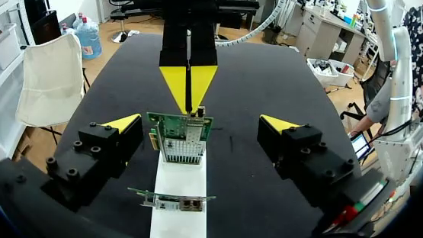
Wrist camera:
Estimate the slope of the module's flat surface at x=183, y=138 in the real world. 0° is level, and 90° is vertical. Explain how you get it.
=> Normal (right, down, forward): [0.04, 0.80, -0.60]
Up: [0.13, -0.56, -0.82]
Result: 87°
